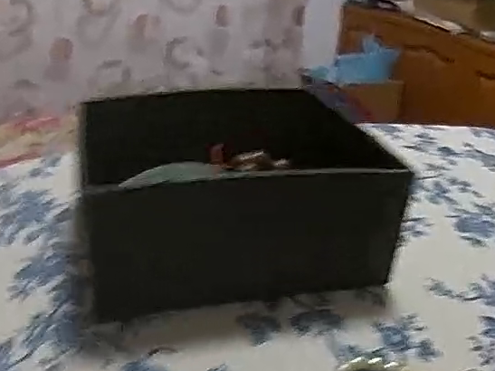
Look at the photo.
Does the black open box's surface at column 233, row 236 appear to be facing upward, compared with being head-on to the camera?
No
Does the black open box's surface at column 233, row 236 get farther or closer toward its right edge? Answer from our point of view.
Farther
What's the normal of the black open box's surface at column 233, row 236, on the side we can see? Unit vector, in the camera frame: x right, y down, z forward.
x=0.26, y=0.43, z=-0.87
